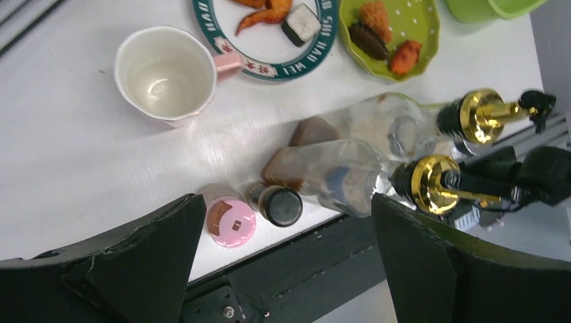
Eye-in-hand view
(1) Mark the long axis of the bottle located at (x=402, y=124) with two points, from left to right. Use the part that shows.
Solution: (x=288, y=126) and (x=554, y=122)
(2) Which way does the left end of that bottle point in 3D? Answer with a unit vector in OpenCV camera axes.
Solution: (-0.44, -0.10, 0.89)
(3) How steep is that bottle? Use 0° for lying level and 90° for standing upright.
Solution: 83°
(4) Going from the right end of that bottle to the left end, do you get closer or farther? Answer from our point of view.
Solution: farther
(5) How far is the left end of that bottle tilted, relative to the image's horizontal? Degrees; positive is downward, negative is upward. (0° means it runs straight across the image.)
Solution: 1
